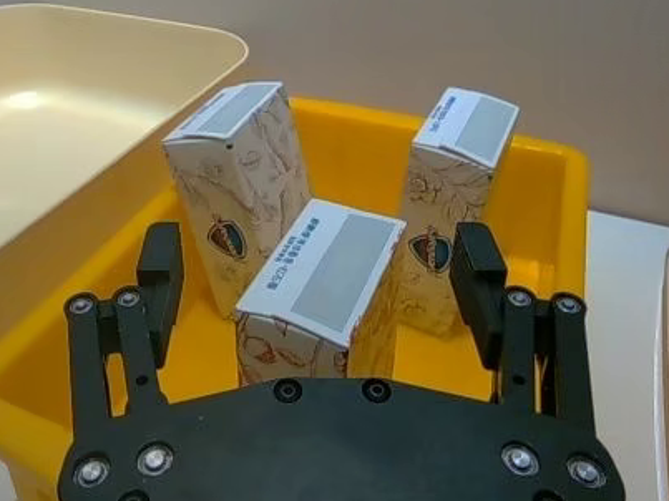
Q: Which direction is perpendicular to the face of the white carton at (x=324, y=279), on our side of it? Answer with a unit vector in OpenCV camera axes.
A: (0.03, -0.78, -0.63)
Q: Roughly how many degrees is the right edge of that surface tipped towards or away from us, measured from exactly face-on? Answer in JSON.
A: {"direction": "away", "degrees": 2}
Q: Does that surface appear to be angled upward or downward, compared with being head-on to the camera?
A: Up
